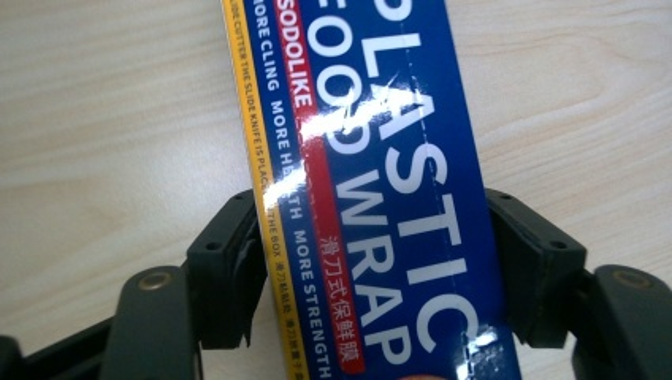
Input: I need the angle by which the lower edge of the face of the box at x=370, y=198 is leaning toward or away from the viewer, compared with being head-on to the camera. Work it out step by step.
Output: Normal (right, down, forward): [0.07, -0.06, -1.00]
Result: 2 degrees toward.
